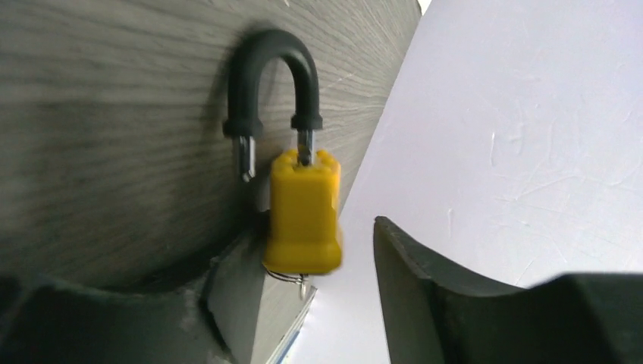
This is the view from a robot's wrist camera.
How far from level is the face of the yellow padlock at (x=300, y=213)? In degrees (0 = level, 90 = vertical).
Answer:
72°
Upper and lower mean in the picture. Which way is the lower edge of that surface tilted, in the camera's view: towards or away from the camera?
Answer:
Away
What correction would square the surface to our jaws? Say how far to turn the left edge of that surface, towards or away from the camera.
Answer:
Turn it 1° away from the camera
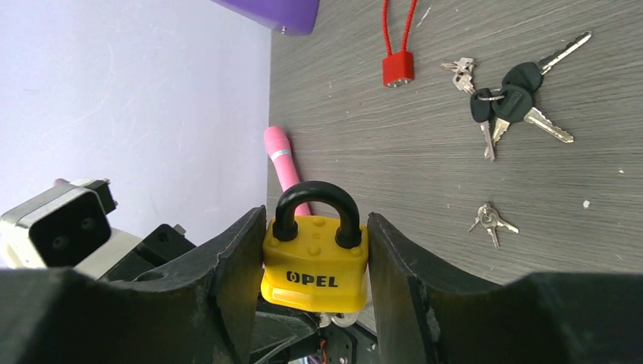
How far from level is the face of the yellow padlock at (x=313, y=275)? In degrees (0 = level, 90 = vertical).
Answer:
58°
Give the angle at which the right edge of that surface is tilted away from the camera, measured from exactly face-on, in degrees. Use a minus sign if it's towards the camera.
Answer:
-5
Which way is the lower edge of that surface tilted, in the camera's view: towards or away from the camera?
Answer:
Away
